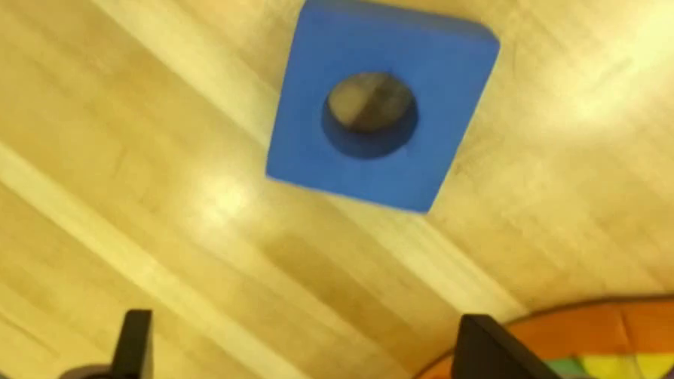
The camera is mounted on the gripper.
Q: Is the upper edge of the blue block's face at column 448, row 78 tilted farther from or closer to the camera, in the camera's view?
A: Closer
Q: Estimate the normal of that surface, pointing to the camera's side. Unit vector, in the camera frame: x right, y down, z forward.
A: (-0.06, 0.46, -0.89)
